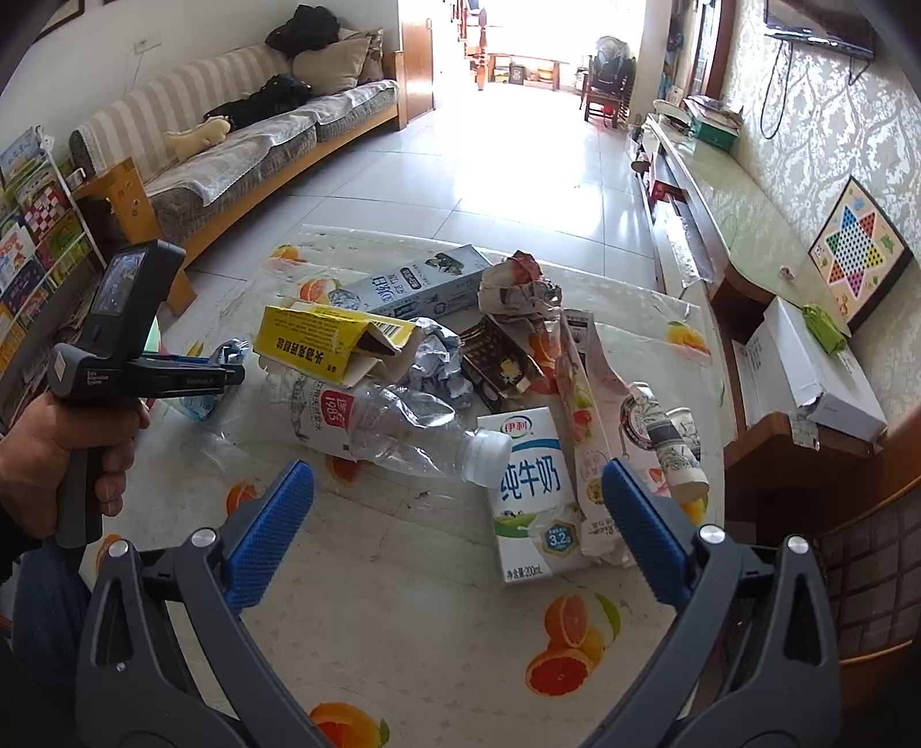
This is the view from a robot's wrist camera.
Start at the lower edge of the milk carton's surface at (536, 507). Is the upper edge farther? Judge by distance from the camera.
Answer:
yes
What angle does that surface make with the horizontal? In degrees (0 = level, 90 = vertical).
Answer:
2 degrees
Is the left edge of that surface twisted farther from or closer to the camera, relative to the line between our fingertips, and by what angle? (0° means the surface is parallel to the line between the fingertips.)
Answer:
farther from the camera by 2 degrees
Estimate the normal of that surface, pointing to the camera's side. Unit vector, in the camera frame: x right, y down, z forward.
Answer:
[-0.02, -0.59, -0.81]
